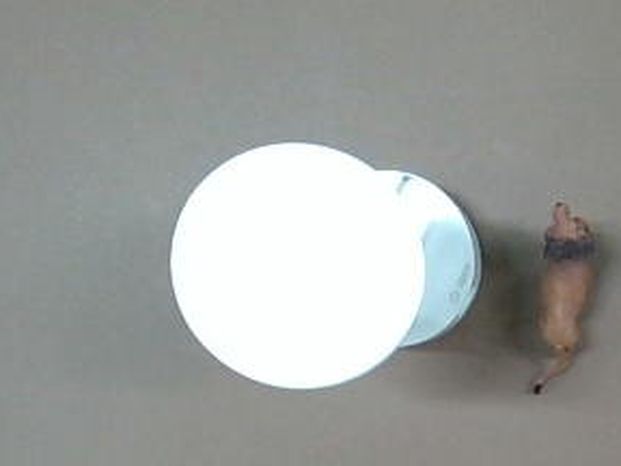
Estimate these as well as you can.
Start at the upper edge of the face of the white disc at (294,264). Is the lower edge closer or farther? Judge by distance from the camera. Closer
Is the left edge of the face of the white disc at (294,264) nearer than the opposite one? No
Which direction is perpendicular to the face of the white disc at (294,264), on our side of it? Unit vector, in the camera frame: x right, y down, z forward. (-0.14, -0.28, -0.95)
